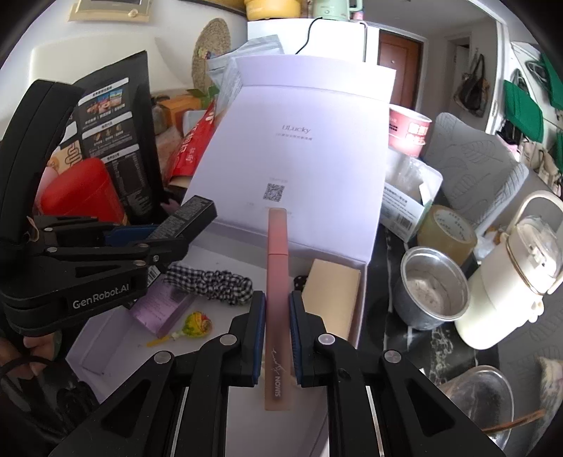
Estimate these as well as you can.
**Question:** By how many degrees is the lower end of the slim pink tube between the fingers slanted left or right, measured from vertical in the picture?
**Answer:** 0°

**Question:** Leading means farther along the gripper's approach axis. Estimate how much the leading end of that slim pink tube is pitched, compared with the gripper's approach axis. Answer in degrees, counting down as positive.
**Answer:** -41

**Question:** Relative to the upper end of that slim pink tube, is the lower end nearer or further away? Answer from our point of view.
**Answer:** nearer

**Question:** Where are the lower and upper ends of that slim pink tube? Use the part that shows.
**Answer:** (278, 410) and (277, 208)

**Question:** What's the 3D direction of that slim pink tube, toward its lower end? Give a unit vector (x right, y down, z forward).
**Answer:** (0.02, 0.79, -0.61)

